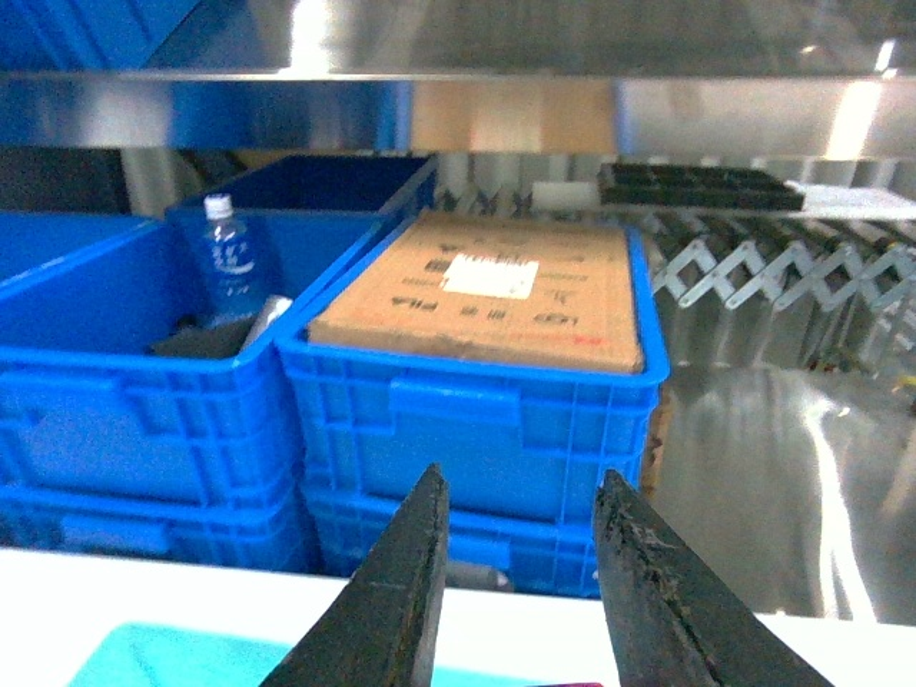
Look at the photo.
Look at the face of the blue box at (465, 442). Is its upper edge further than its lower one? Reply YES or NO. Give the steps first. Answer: Normal (right, down, forward): [-0.19, 0.47, -0.86]
Result: NO
